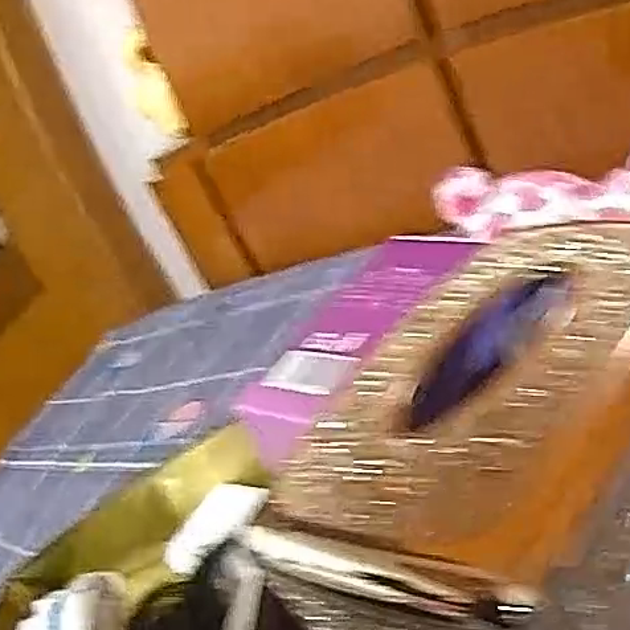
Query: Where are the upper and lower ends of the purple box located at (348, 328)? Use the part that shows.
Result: (458, 220) and (247, 444)
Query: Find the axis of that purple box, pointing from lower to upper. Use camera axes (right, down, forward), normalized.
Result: (0.63, -0.61, 0.49)
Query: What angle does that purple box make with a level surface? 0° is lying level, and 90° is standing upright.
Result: 3°.
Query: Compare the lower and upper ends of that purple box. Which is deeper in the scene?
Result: Upper.
